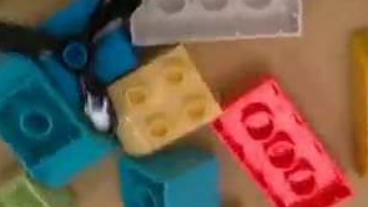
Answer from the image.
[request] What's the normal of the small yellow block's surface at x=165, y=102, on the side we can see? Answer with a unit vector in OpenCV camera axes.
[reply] [0.01, 0.27, -0.96]
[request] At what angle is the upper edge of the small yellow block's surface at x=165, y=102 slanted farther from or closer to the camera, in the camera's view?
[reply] 16 deg closer
